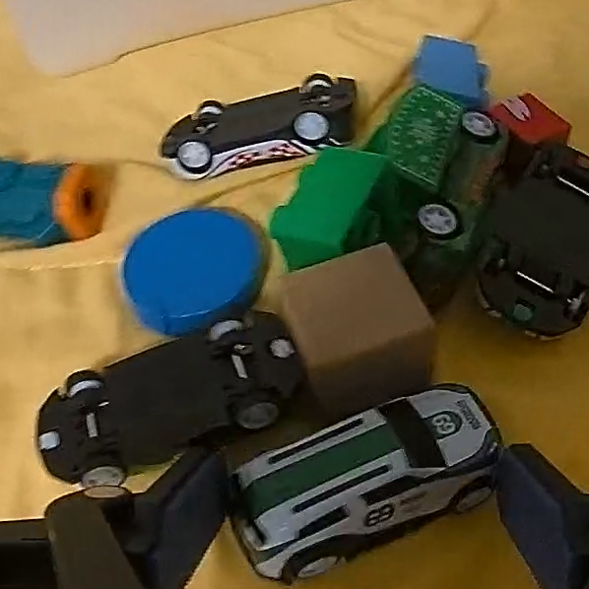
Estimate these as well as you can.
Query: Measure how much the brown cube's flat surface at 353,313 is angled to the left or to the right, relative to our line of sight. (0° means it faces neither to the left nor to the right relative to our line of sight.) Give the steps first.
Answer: Normal (right, down, forward): x=-0.12, y=-0.58, z=-0.81
Result: 4° to the left.
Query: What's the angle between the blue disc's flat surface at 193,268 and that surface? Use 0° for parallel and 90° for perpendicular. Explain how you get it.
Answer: Normal (right, down, forward): x=-0.09, y=-0.60, z=-0.80
Other normal: x=-0.12, y=-0.58, z=-0.81
Result: 2°.
